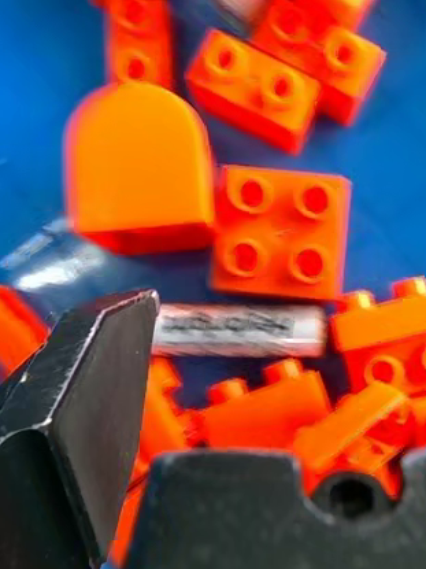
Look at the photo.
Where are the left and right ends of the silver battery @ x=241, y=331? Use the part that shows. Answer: x=154, y=331 and x=326, y=331
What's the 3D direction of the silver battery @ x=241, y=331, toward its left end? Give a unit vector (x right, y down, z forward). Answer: [-0.99, 0.00, 0.12]
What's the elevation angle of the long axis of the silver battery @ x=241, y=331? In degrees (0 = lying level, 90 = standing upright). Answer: 0 degrees.
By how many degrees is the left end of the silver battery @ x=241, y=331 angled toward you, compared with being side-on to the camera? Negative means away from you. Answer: -4
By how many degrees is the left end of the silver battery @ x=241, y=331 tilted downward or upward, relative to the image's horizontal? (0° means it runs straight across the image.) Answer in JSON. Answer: {"direction": "none", "degrees": 0}
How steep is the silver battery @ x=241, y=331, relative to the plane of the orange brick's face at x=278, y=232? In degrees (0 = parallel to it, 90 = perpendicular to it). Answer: 2 degrees.
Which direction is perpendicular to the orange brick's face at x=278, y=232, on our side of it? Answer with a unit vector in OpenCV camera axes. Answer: [-0.15, -0.05, -0.99]
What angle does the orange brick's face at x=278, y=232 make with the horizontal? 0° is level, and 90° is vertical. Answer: 6 degrees.
